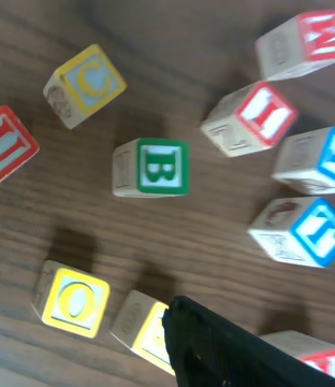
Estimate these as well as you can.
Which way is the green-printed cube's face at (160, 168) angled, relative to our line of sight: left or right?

right

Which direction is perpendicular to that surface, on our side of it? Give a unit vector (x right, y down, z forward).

[0.48, -0.03, -0.88]

